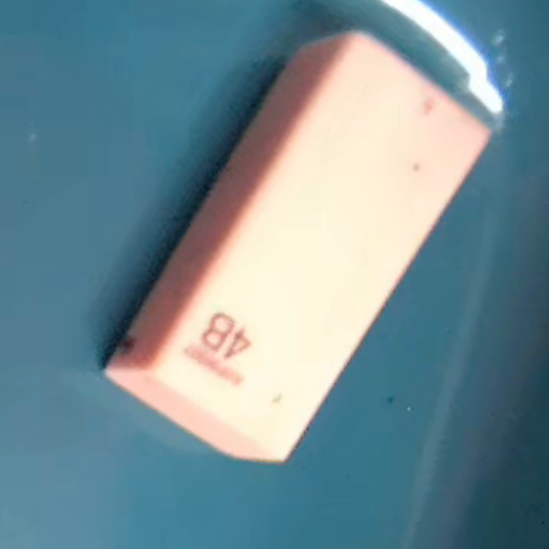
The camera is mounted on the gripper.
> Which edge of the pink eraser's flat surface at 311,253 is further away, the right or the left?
Right
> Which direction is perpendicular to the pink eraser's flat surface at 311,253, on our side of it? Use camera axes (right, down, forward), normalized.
(0.67, -0.01, -0.74)
